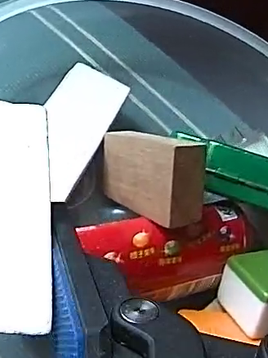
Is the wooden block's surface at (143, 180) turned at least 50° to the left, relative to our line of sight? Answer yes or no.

yes

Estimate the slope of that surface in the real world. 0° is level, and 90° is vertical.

87°

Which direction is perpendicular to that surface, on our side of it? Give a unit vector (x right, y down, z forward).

[-0.89, 0.03, -0.46]

